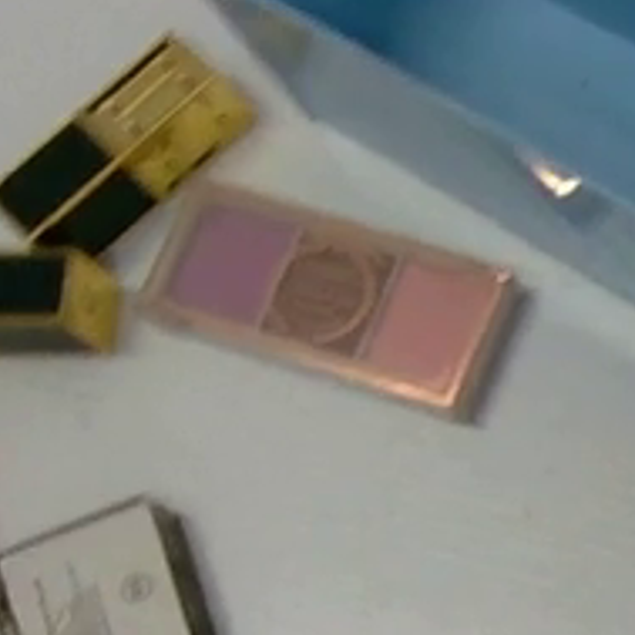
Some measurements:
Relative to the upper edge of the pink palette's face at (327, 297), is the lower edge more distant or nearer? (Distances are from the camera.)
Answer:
Nearer.
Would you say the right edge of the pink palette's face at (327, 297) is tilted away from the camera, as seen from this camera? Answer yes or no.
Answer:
No.
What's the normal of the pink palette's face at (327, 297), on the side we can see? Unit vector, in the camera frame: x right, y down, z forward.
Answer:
(-0.43, -0.42, -0.80)
